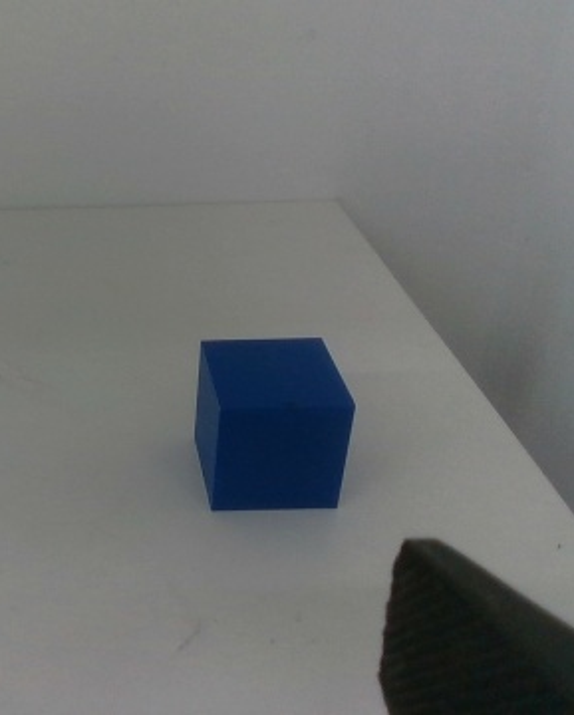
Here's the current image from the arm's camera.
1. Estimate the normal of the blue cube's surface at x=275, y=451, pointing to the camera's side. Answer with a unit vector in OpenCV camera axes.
x=0.20, y=0.52, z=-0.83
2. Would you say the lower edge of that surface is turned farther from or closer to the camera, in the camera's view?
Farther from the camera
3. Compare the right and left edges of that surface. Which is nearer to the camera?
The left edge
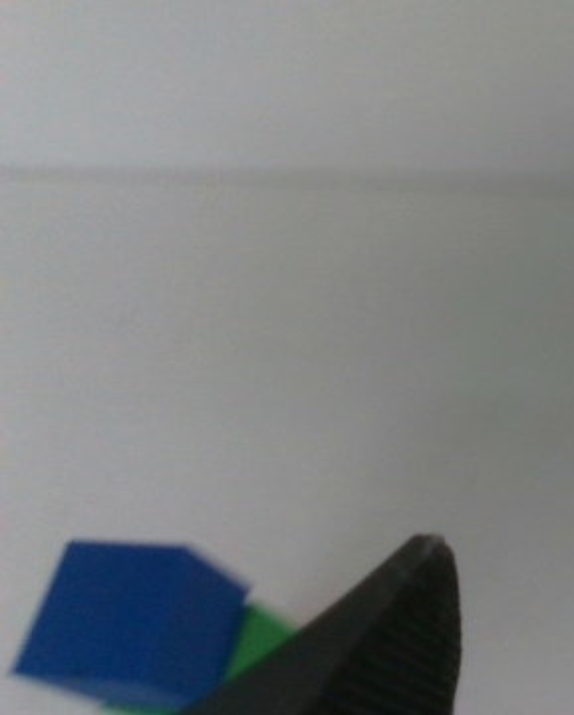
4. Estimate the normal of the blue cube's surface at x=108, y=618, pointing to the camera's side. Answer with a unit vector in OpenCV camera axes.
x=-0.38, y=-0.51, z=-0.77
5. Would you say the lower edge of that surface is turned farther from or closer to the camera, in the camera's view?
Closer to the camera
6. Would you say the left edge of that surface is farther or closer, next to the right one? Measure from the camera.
Farther
